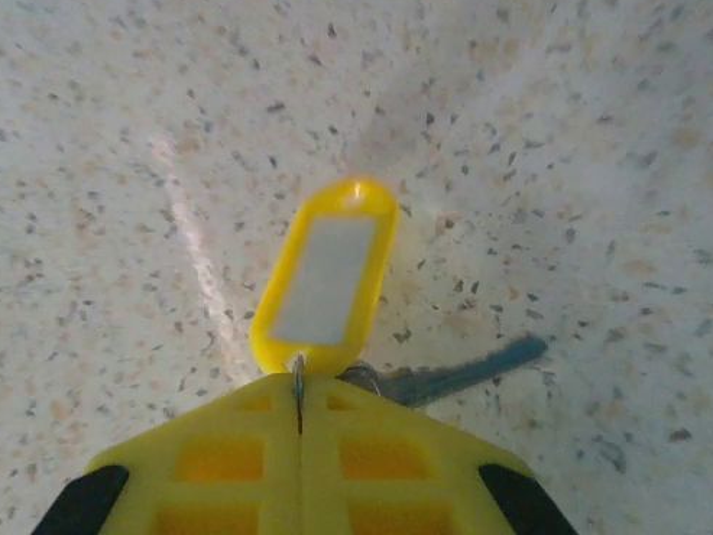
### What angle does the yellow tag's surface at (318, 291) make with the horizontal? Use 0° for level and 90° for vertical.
36°

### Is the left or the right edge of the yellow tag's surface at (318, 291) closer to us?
Right

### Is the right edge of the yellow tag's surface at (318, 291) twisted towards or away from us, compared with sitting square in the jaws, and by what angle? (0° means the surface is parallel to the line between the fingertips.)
Towards by 10°

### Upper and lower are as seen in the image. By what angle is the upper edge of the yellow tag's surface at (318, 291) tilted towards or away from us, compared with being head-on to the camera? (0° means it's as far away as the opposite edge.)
Away by 32°

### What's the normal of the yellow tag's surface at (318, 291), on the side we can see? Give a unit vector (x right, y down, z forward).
(-0.10, -0.56, -0.82)

